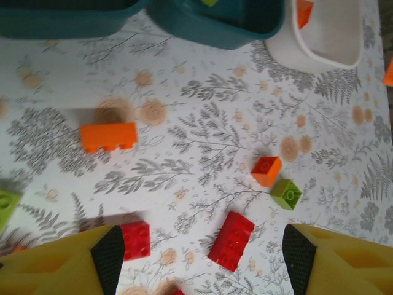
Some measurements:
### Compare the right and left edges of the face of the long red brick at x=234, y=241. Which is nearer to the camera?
Left

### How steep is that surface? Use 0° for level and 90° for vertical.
6°

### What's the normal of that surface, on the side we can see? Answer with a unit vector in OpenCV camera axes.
(0.41, -0.12, -0.91)

